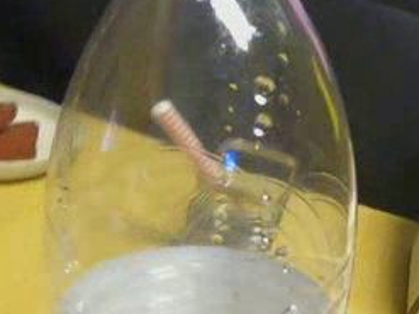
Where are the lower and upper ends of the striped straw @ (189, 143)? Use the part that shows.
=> (222, 185) and (155, 102)
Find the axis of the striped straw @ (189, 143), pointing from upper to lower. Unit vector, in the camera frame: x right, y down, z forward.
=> x=0.58, y=0.82, z=0.05
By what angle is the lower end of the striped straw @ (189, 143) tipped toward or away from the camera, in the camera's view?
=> 0°
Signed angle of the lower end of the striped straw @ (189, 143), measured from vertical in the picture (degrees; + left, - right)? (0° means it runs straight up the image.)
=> -39
